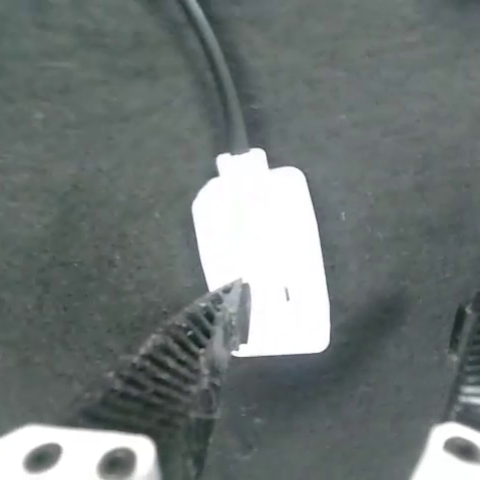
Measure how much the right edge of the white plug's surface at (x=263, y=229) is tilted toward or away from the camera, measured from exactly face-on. 4 degrees away
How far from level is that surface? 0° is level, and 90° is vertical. 2 degrees
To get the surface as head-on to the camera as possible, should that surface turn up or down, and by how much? Turn it 23 degrees up
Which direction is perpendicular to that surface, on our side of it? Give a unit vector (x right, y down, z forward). (0.02, 0.41, -0.91)
